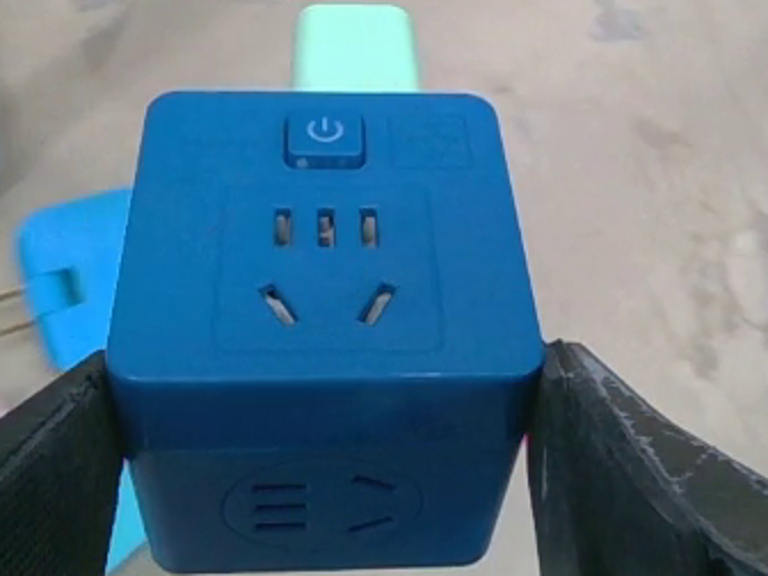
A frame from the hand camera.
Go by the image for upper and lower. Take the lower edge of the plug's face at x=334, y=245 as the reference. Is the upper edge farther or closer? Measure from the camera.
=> Farther.
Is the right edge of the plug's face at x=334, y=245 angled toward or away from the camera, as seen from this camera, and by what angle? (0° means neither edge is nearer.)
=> 2° away.
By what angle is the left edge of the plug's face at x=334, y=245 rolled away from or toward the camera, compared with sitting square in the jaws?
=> 3° toward.
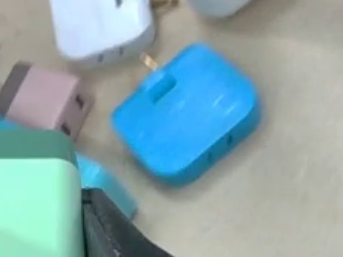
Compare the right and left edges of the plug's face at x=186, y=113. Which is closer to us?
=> Right.
